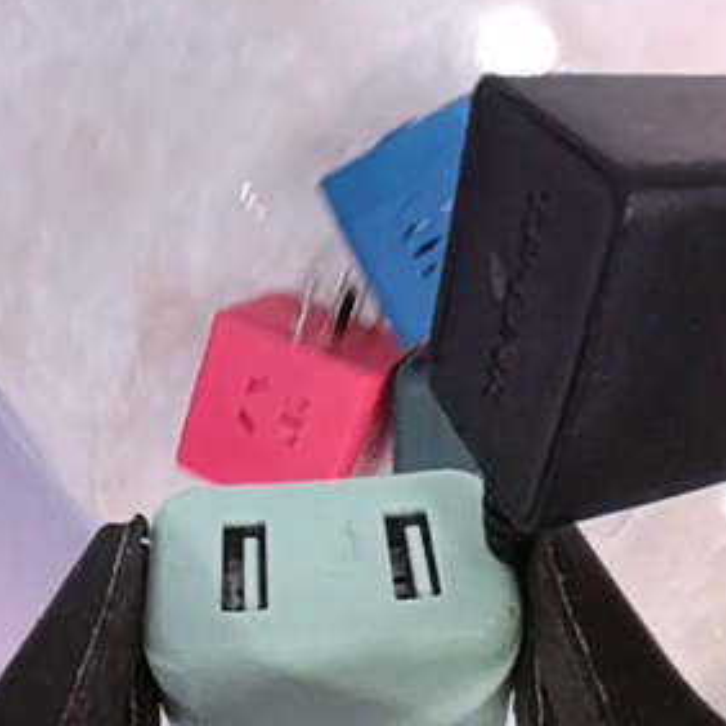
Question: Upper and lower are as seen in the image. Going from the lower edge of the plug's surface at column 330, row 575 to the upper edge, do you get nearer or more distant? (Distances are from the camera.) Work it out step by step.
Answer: Normal (right, down, forward): x=0.04, y=-0.71, z=-0.70
Result: more distant

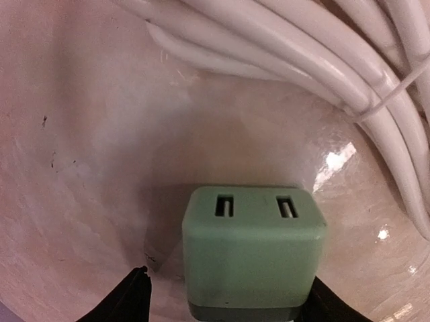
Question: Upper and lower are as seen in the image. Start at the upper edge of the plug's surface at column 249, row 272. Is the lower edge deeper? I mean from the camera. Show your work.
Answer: Normal (right, down, forward): x=-0.07, y=0.32, z=-0.95
Result: yes

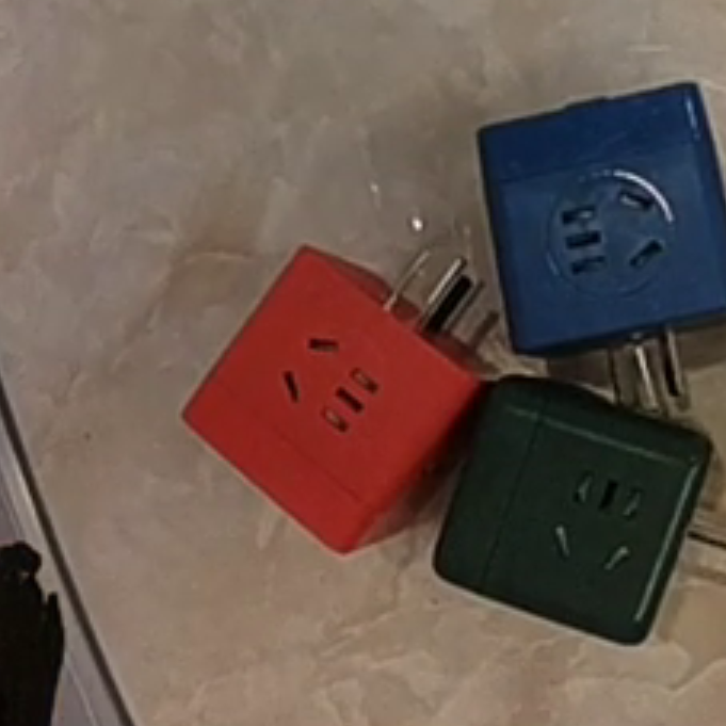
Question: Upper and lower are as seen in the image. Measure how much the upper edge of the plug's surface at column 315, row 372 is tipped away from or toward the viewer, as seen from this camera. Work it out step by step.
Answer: Normal (right, down, forward): x=-0.32, y=-0.04, z=-0.95
Result: 2° away

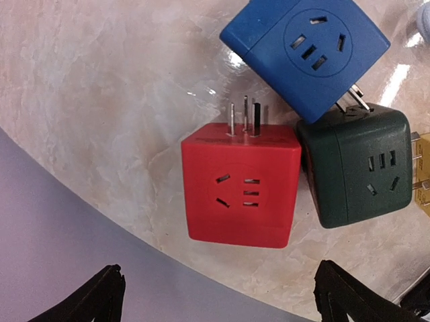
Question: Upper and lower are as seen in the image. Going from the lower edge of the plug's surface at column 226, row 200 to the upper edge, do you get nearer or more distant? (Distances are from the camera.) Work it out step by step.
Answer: Normal (right, down, forward): x=-0.23, y=0.32, z=-0.92
Result: nearer

